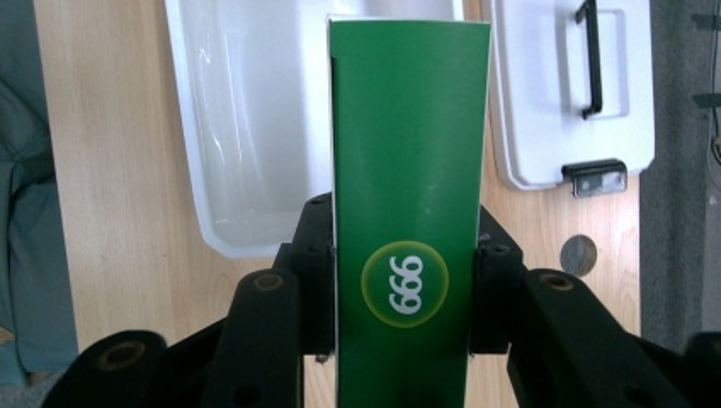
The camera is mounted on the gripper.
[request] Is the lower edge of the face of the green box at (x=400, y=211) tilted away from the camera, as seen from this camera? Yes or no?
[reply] yes
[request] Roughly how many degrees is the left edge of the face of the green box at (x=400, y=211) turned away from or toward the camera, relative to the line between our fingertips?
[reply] 0°
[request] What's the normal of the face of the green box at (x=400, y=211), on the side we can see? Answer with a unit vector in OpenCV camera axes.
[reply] (0.00, 0.20, -0.98)
